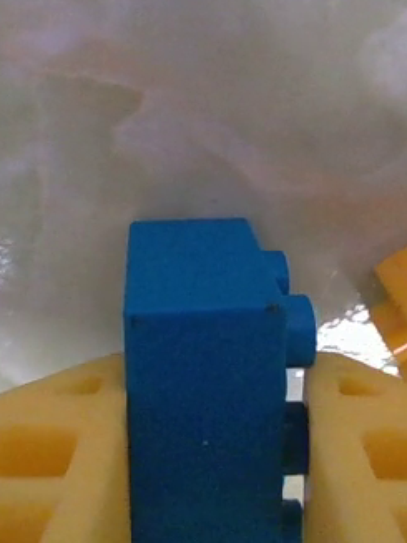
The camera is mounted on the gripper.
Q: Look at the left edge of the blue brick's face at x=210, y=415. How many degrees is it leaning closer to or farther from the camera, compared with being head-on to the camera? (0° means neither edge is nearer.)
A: 2° closer to the camera
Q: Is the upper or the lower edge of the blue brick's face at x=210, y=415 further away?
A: the lower edge
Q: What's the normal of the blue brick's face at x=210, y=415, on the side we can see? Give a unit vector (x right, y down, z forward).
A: (0.02, 0.32, -0.95)
